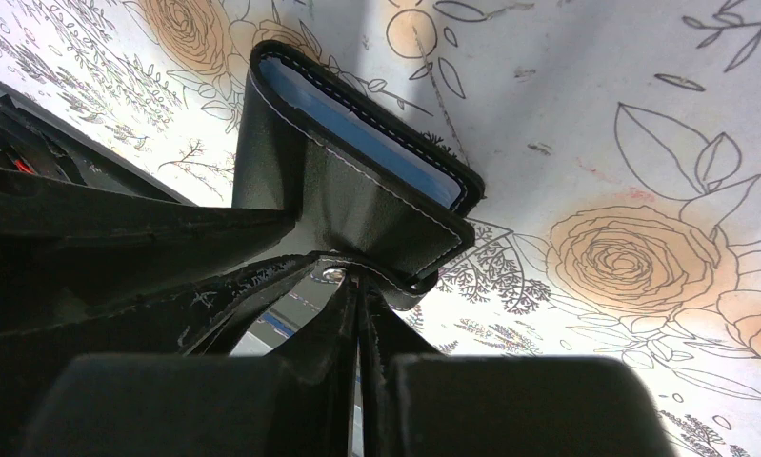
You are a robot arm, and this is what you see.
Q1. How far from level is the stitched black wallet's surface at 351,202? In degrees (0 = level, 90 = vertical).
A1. 4 deg

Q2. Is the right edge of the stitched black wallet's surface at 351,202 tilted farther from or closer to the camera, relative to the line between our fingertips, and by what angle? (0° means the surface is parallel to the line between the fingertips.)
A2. 29 deg closer to the camera

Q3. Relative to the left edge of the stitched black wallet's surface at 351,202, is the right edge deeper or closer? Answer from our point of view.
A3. closer

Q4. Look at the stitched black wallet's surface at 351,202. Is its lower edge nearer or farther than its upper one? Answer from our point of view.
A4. farther

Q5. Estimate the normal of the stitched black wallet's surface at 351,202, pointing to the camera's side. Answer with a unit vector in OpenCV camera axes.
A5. x=-0.45, y=0.64, z=-0.62

